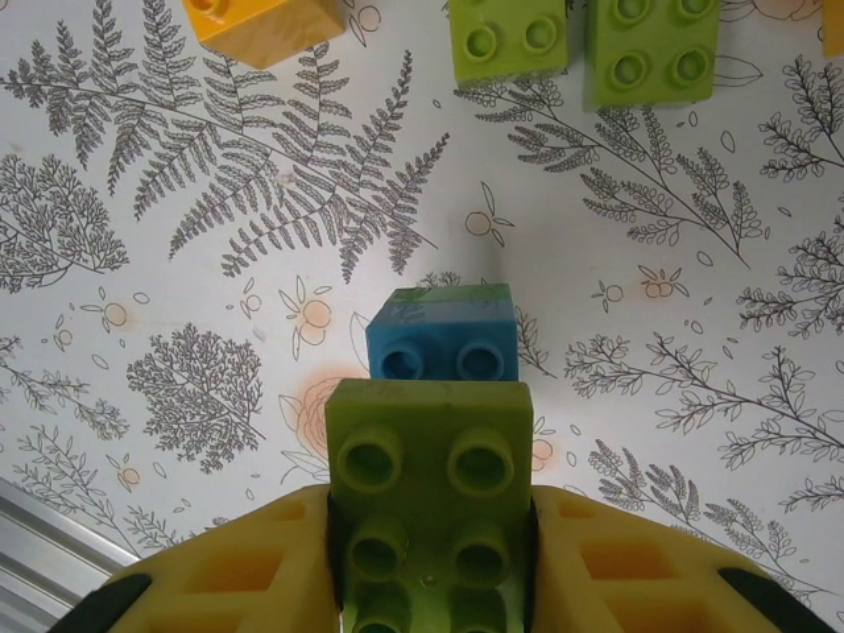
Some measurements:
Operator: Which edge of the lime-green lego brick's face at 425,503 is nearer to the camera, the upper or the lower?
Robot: the upper edge
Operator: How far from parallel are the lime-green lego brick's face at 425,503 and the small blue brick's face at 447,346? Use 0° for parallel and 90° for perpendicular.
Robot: 3°
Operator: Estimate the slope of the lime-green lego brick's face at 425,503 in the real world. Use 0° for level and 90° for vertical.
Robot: 4°
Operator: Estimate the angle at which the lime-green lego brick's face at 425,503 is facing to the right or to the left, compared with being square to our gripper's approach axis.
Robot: 4° to the left
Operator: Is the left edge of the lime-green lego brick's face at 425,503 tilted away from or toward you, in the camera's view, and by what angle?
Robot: 5° away from me
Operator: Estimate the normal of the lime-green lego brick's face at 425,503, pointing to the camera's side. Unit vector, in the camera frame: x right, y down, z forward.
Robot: [-0.08, 0.21, -0.98]
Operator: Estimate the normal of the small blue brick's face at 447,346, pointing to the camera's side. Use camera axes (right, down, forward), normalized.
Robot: [-0.13, 0.22, -0.97]
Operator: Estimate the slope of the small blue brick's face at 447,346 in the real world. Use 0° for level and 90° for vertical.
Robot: 3°
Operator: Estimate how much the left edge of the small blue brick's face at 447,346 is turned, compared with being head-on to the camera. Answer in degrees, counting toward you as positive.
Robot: -5
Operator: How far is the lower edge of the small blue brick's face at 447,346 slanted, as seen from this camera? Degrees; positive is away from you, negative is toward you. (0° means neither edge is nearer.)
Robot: 16
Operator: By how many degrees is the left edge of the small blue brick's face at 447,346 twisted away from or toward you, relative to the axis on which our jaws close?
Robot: 7° away from me
